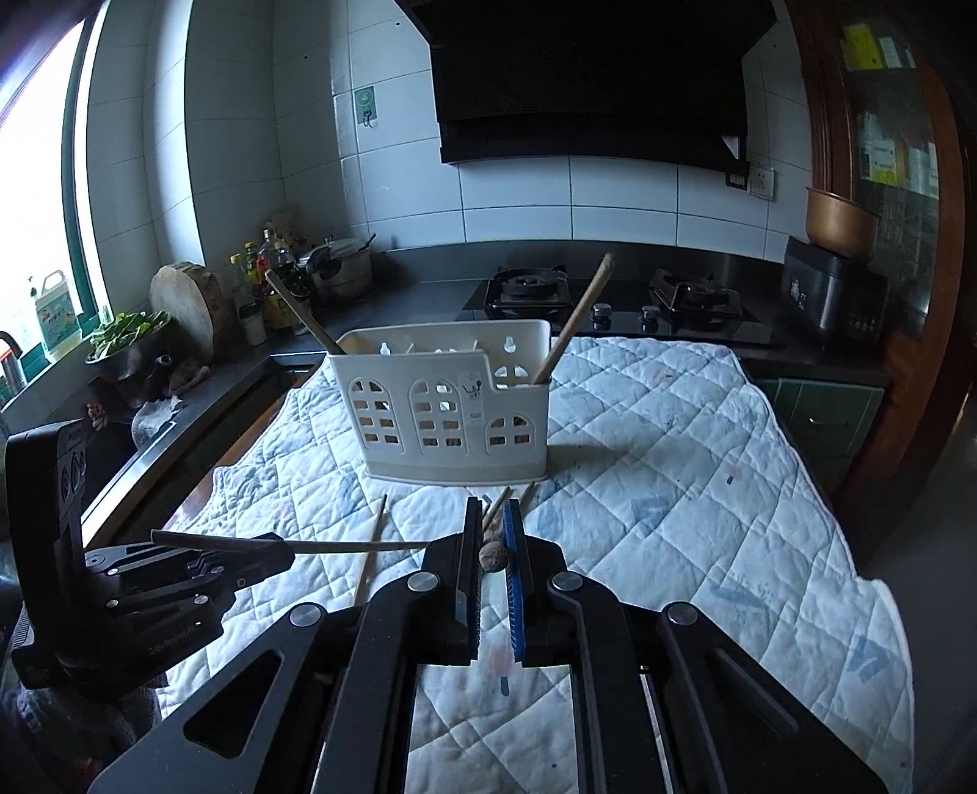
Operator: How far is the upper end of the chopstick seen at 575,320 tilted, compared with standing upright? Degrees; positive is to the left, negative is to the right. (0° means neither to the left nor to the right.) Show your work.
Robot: Ends: upper 614,255; lower 535,386
Axis, lower to upper (right, down, forward): (0.25, -0.55, -0.80)
Up: (-0.09, -0.85, -0.51)
Result: -25
